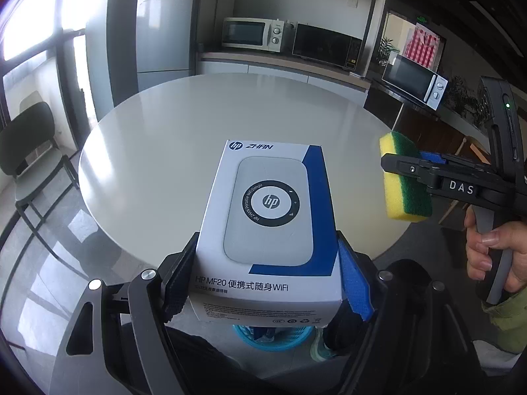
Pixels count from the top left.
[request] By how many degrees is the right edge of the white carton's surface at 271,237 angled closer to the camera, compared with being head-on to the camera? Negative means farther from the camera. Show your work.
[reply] Normal (right, down, forward): [0.02, -0.60, -0.80]
Result: -3
